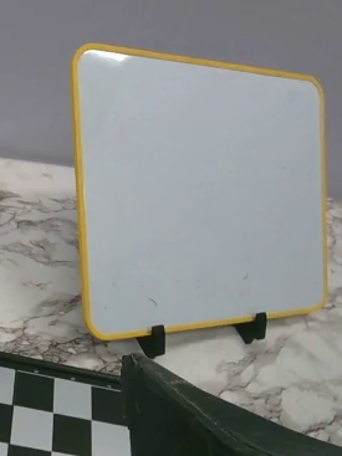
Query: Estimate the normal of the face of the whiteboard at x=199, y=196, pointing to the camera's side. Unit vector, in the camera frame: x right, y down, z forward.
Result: [0.66, -0.07, -0.74]
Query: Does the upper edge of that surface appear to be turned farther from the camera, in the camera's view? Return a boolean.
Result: True
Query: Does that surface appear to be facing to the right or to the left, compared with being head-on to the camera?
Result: To the right
